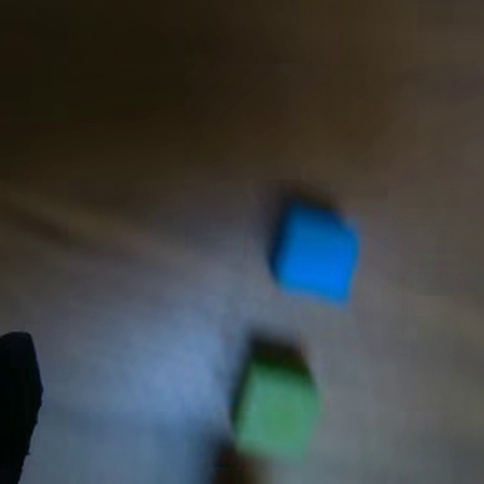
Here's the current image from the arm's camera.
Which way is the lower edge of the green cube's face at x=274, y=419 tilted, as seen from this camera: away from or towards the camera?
away
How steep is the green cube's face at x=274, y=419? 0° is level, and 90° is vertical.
1°
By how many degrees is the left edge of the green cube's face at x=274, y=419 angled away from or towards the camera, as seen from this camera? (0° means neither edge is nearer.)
towards by 9°
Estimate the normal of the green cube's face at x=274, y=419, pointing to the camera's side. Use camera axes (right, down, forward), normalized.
(0.08, 0.13, -0.99)
